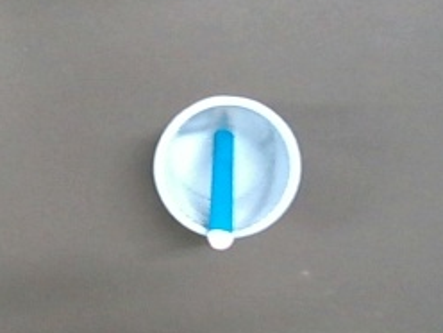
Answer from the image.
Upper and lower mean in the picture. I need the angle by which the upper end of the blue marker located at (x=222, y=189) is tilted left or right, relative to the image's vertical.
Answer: Right by 2°.
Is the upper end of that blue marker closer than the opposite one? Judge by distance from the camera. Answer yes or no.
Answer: No.
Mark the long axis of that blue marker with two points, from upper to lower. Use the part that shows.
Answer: (x=224, y=129) and (x=220, y=249)
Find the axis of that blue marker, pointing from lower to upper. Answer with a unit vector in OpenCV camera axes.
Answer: [0.02, -0.74, 0.67]
